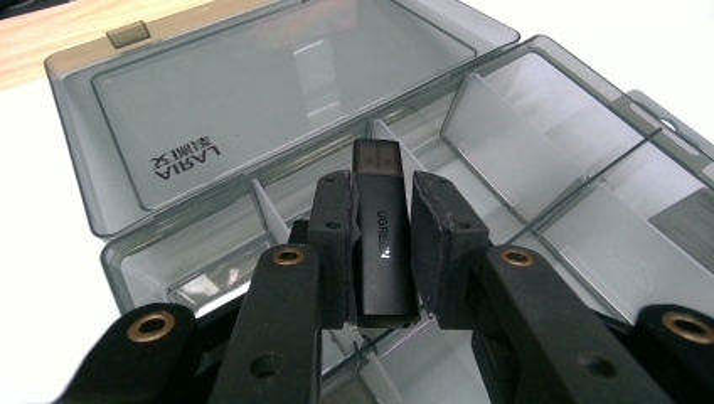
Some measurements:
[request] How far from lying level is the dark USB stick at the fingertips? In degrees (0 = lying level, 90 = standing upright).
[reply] 10°.
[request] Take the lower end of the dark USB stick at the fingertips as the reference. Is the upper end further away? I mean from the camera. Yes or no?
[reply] Yes.
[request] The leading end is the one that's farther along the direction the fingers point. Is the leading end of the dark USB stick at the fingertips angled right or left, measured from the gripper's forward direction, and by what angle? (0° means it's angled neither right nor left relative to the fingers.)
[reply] Left by 2°.
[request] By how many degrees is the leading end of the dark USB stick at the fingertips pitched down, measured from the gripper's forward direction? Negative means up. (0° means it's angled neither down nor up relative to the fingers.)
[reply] -35
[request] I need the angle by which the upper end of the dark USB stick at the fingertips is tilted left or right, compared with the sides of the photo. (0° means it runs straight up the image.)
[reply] Left by 5°.
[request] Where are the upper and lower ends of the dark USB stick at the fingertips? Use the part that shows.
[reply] column 373, row 139 and column 390, row 327
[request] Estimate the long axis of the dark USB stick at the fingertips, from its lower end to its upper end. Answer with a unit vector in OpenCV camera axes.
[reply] x=-0.03, y=-0.79, z=0.61
